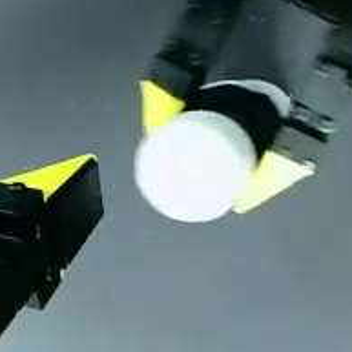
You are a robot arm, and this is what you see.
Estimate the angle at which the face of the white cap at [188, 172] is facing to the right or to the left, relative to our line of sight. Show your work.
Normal (right, down, forward): (-0.25, 0.21, -0.95)
Result: 13° to the left
